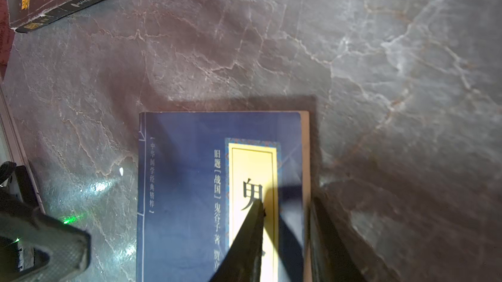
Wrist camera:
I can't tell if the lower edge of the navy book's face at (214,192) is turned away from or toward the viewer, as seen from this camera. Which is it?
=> Away
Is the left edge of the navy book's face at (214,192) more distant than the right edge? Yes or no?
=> Yes
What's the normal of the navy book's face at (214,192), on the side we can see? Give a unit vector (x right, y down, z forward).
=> [-0.58, 0.14, -0.80]
